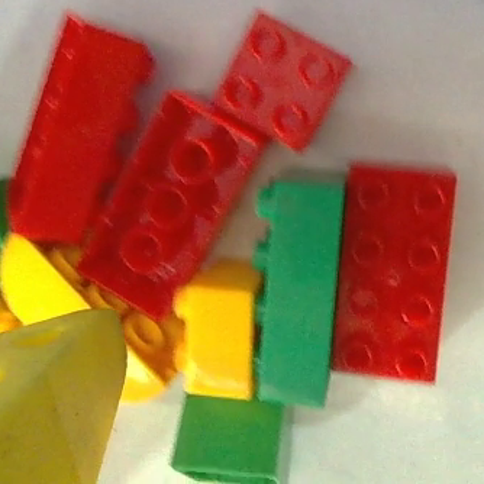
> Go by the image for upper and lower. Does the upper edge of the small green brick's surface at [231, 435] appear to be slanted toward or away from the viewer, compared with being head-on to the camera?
away from the viewer
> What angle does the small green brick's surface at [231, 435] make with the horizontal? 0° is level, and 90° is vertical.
42°
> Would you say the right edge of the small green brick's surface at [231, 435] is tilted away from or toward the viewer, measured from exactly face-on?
toward the viewer
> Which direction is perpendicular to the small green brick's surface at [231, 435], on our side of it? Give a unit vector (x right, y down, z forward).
(-0.18, -0.47, -0.87)
